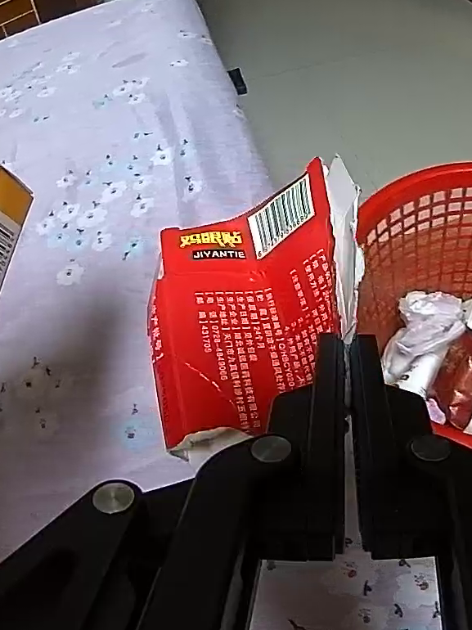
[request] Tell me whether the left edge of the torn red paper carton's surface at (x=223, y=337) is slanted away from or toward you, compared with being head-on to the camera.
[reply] Away.
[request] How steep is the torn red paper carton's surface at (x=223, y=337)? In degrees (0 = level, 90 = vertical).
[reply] 8 degrees.
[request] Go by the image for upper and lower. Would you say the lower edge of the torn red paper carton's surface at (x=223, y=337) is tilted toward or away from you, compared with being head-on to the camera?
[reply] Toward.
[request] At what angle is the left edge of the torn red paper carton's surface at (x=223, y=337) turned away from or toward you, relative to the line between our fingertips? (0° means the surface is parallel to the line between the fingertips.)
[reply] Toward by 1 degree.
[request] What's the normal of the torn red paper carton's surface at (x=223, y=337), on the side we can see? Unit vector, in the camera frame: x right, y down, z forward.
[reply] [-0.15, -0.47, -0.87]
